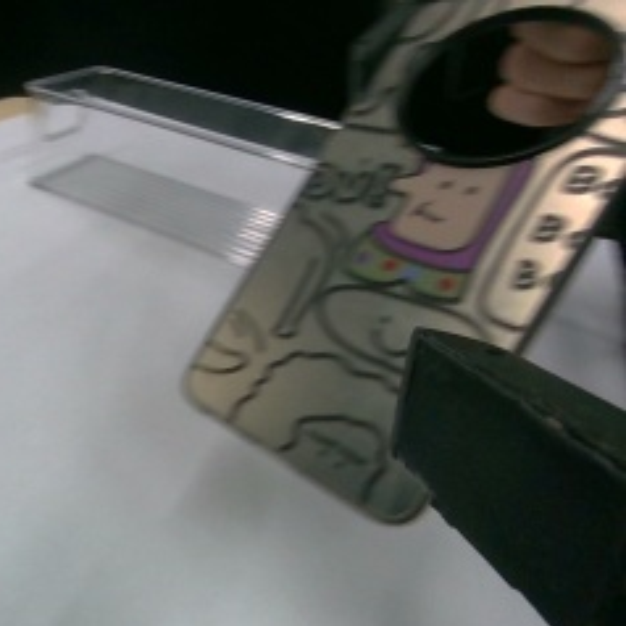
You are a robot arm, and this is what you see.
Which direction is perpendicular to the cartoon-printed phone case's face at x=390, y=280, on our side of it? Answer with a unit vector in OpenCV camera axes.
[-0.17, -0.36, -0.92]

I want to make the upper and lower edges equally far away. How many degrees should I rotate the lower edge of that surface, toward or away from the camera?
turn it away from the camera by 24°

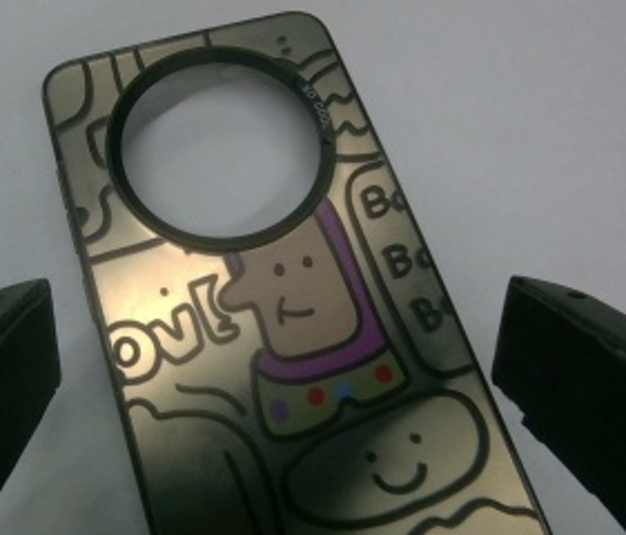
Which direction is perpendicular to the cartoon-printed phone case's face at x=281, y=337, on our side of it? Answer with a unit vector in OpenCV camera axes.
[0.20, -0.28, -0.94]

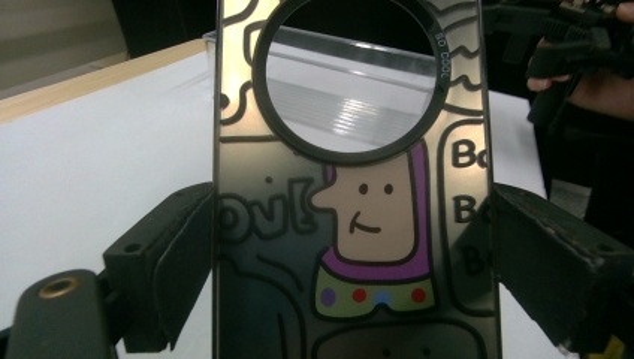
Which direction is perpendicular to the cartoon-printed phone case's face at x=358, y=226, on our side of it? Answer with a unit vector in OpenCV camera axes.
[-0.02, -0.10, -0.99]

